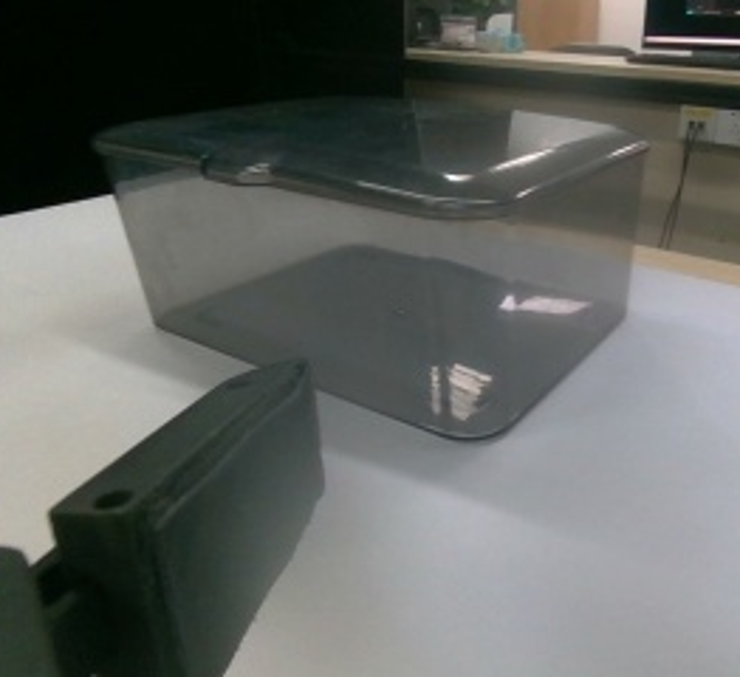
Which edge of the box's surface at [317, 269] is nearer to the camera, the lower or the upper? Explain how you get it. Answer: Normal (right, down, forward): (-0.67, 0.41, -0.62)
Result: upper
